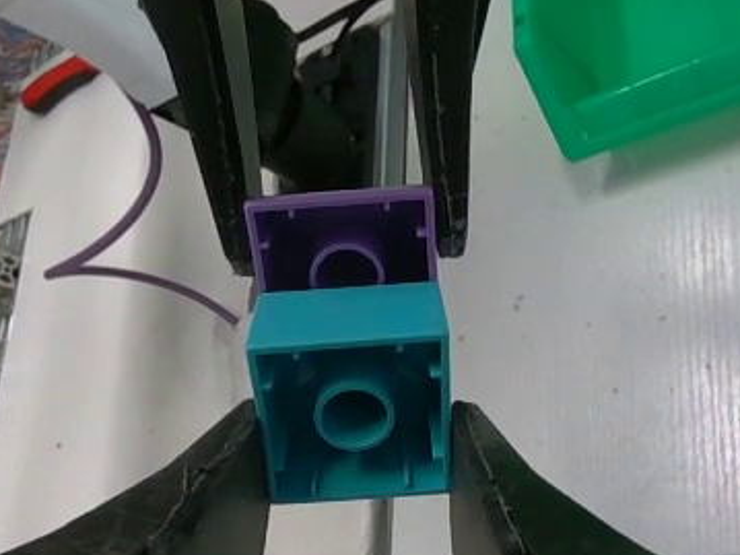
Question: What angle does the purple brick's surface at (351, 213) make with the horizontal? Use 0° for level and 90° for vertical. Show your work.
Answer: Normal (right, down, forward): x=-0.02, y=0.59, z=-0.81
Up: x=-0.64, y=-0.32, z=-0.70
Result: 67 degrees

